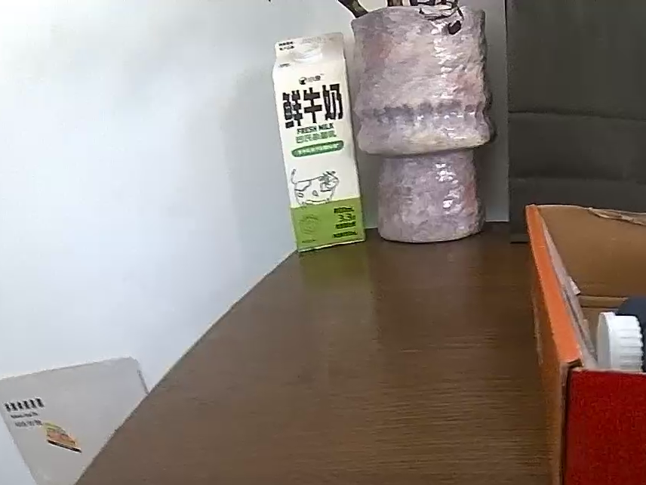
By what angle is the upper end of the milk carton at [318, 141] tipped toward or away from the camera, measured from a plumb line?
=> 2 degrees away
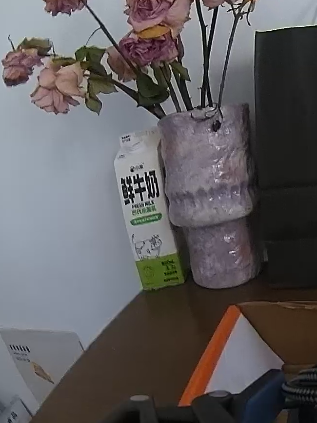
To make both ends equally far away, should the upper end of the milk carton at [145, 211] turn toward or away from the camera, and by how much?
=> turn it 7 degrees away from the camera
